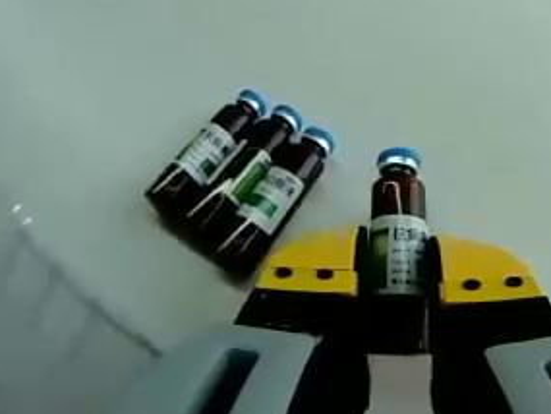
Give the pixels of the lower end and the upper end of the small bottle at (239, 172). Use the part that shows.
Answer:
(188, 236) and (292, 108)
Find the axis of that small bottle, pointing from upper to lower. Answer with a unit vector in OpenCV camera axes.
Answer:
[-0.56, 0.77, -0.30]
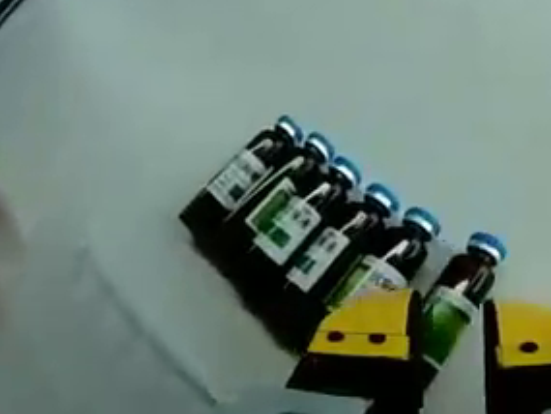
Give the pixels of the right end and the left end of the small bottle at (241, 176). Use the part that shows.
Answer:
(296, 125) and (188, 229)
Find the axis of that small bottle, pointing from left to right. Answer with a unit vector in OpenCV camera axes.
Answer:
[0.70, -0.70, 0.17]
